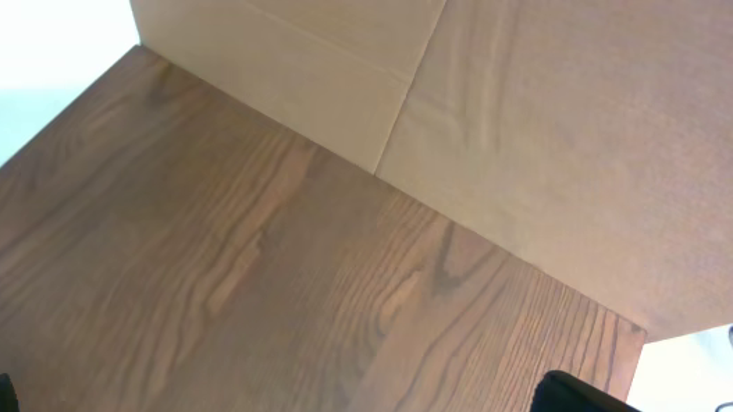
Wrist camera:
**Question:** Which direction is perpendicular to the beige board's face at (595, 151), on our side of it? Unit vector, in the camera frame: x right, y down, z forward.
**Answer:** [-0.46, 0.73, -0.51]

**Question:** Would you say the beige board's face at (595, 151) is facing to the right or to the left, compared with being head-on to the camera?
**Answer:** To the left.

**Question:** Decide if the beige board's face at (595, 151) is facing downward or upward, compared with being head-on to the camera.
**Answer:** Downward.

